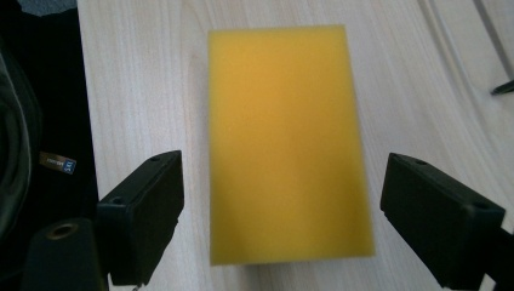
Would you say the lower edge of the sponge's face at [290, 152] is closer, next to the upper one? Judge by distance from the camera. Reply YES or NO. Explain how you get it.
Normal (right, down, forward): x=-0.02, y=-0.18, z=-0.98
Result: YES

